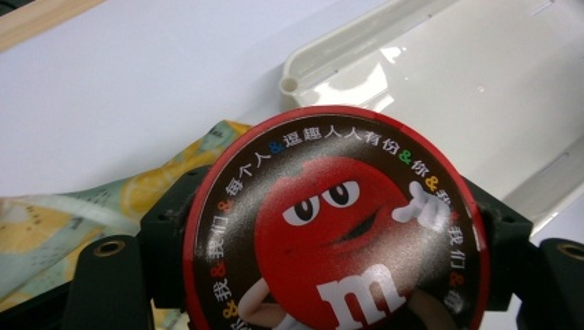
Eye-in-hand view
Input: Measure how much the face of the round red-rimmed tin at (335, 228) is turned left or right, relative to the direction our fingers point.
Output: 2° right
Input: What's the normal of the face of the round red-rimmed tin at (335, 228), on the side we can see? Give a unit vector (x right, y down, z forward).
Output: [0.03, -0.17, -0.99]
